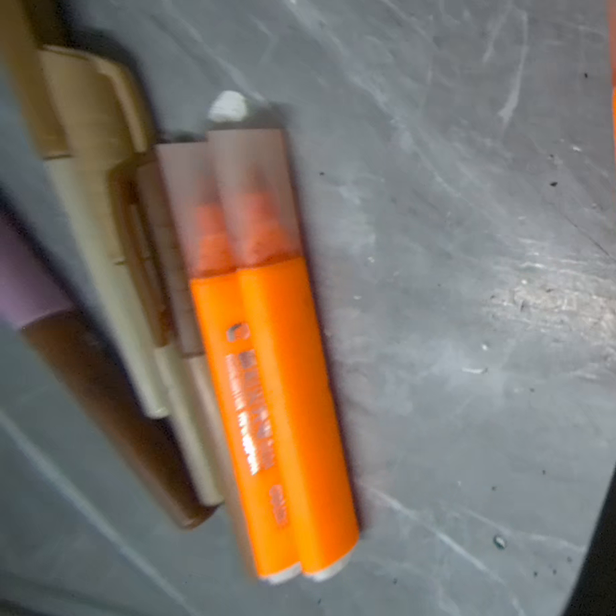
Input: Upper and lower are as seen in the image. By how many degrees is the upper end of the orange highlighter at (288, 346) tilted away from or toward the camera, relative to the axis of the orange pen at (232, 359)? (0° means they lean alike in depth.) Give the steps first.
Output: Ends: upper (240, 128); lower (338, 571)
Axis, lower to upper (right, down, forward): x=-0.21, y=-0.94, z=-0.26
Other ends: upper (180, 143); lower (284, 581)
Other axis, lower to upper: x=-0.21, y=-0.95, z=-0.23
Result: 2 degrees toward
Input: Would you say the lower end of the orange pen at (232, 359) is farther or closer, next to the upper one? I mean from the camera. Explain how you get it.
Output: Ends: lower (284, 581); upper (180, 143)
Axis, upper to lower (right, down, forward): x=0.21, y=0.95, z=0.23
Result: farther
